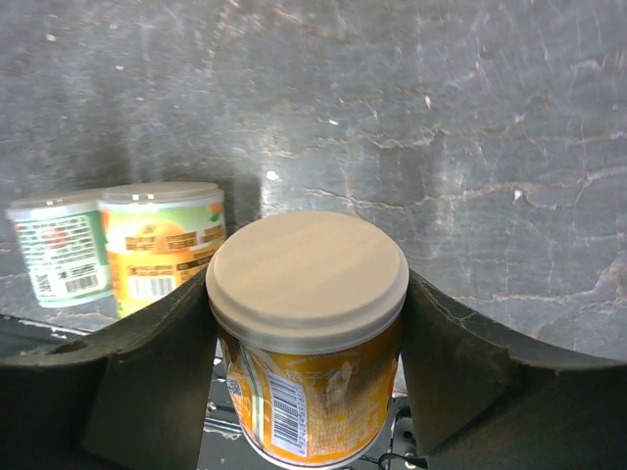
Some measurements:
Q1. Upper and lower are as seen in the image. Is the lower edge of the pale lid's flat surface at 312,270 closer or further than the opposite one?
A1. closer

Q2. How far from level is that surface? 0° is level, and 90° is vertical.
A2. 71°

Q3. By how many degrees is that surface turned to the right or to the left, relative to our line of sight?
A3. left by 2°

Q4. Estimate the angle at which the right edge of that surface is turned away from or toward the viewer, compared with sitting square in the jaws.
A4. toward by 1°

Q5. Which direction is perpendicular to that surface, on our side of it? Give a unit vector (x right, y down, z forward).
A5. x=-0.02, y=-0.84, z=-0.54

